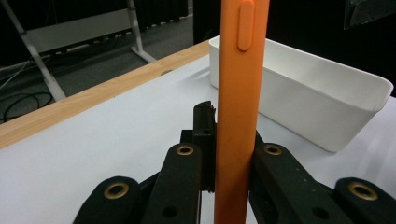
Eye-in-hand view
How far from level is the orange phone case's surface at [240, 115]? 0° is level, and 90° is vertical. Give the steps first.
Normal (right, down, forward): [-0.07, 0.29, -0.95]
Up: [0.01, -0.74, -0.68]
Result: 64°.
